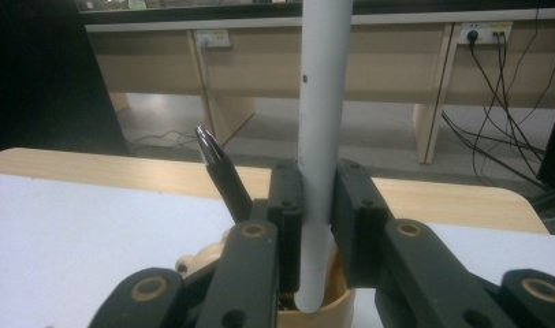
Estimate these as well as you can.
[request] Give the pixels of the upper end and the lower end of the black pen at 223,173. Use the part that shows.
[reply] 198,126 and 247,218
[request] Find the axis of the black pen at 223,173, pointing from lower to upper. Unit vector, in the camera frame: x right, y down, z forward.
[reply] [-0.42, -0.87, -0.25]
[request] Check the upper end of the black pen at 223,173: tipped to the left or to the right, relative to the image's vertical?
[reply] To the left.
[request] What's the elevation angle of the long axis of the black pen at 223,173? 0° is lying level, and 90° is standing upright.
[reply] 65 deg.
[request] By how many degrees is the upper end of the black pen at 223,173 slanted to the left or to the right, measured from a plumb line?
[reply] 16 deg to the left.
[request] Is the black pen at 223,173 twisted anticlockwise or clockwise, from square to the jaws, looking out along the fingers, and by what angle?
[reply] 24 deg anticlockwise.
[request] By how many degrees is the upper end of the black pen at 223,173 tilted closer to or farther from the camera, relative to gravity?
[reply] 20 deg farther from the camera.
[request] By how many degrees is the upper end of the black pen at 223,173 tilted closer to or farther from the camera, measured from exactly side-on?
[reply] 12 deg closer to the camera.
